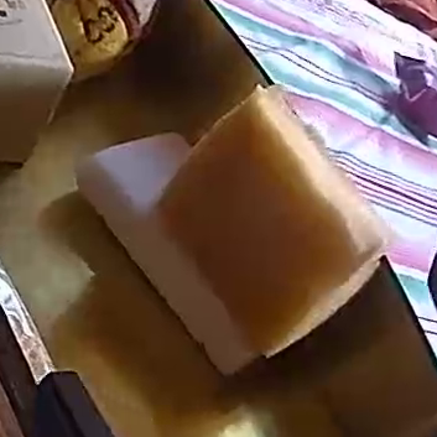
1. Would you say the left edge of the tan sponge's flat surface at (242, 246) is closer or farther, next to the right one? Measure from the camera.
farther
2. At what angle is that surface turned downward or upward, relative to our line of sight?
12 deg downward
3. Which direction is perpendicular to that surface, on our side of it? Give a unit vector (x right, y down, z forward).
[-0.48, 0.16, -0.86]
